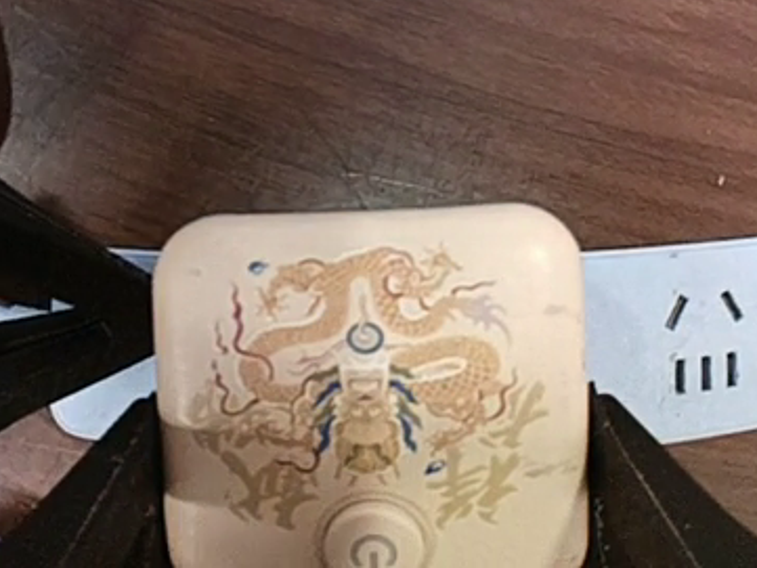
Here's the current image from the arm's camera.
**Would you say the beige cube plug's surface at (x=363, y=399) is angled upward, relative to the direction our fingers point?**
yes

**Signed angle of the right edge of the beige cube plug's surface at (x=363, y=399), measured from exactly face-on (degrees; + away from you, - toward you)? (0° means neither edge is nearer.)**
-2

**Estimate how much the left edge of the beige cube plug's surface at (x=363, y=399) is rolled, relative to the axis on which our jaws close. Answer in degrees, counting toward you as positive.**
-2

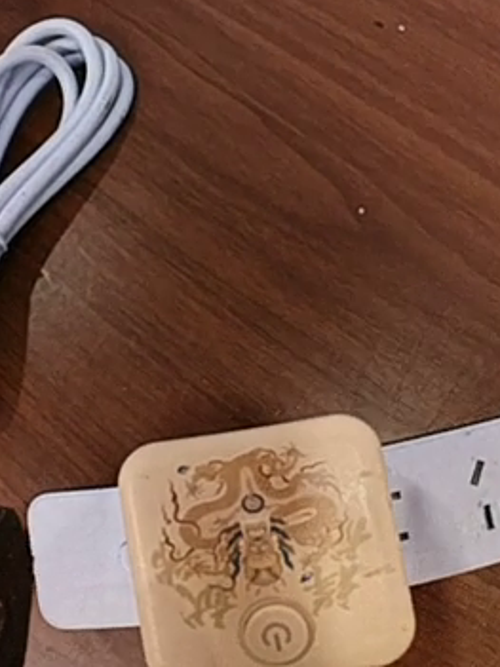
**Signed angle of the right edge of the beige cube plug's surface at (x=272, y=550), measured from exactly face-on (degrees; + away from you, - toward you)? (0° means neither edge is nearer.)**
-2

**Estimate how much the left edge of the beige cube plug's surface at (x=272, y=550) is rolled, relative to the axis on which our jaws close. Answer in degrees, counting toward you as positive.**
0

